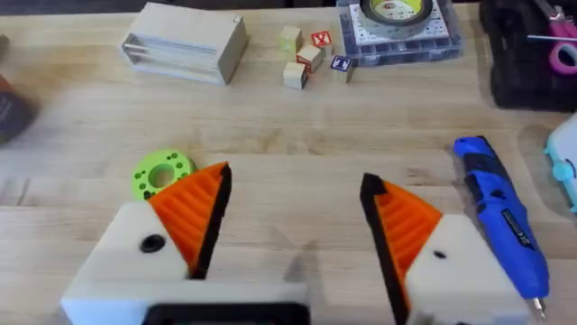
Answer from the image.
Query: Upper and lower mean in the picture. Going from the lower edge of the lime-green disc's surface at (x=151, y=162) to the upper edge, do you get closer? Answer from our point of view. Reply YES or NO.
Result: NO
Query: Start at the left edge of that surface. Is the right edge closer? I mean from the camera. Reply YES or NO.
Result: YES
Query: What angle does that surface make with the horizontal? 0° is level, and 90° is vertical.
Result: 0 degrees
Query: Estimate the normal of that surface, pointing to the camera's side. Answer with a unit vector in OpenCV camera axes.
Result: (-0.08, -0.43, -0.90)
